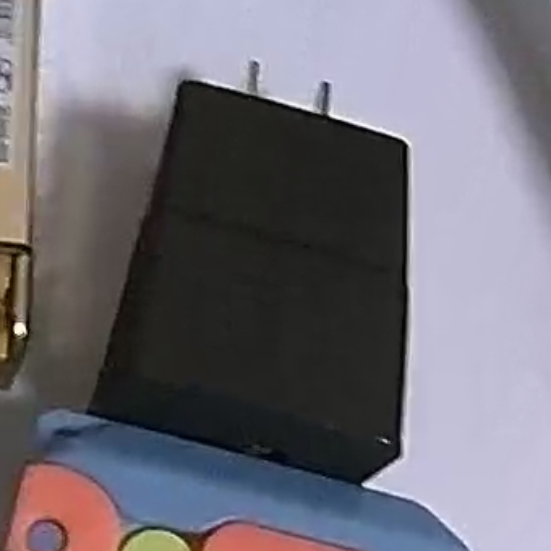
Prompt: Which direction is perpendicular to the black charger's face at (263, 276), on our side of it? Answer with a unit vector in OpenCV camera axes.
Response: [0.28, -0.45, -0.85]

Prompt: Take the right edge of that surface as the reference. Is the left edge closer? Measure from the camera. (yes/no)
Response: Yes

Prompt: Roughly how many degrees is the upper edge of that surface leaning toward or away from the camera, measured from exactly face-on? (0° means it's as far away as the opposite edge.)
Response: Away by 28°

